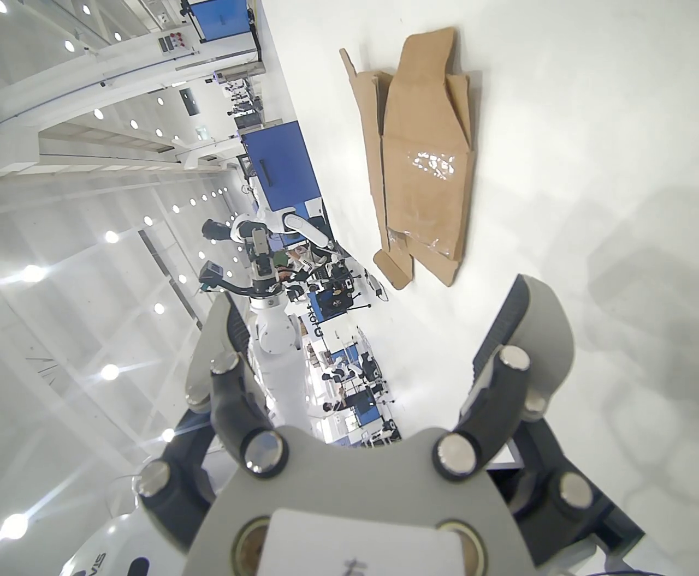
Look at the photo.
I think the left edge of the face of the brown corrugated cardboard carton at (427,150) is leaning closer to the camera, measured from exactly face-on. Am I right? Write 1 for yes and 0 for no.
0
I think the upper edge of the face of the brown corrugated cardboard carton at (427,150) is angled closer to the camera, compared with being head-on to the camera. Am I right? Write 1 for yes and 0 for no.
1
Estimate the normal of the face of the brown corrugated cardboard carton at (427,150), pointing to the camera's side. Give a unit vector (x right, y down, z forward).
(-0.89, 0.36, -0.28)
